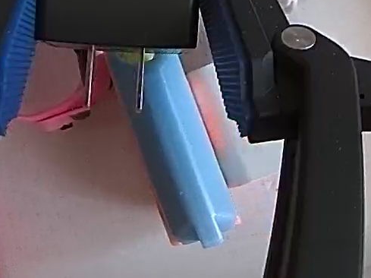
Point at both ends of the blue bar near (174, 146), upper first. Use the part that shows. (140, 41) and (209, 248)
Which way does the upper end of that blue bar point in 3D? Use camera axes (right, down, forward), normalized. (-0.31, -0.95, -0.08)
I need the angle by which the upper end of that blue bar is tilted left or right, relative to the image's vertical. left by 19 degrees
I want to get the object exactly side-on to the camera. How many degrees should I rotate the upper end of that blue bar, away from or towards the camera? turn it away from the camera by 6 degrees
